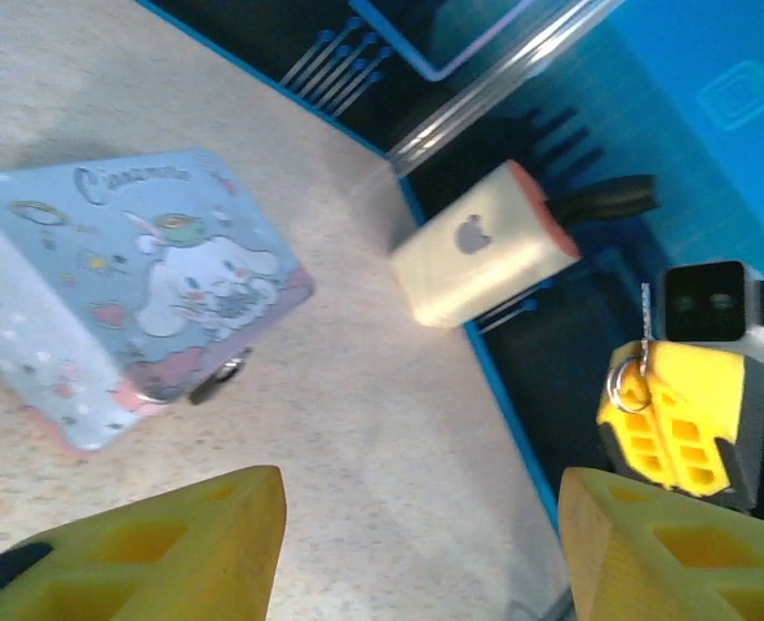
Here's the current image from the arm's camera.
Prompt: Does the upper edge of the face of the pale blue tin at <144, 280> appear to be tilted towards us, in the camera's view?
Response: no

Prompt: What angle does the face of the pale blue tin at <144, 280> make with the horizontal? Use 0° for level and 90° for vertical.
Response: 1°

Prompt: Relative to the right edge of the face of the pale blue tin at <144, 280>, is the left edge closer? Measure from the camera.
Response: yes

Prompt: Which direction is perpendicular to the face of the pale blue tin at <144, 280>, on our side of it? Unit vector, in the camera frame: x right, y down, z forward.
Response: [0.74, -0.48, -0.47]

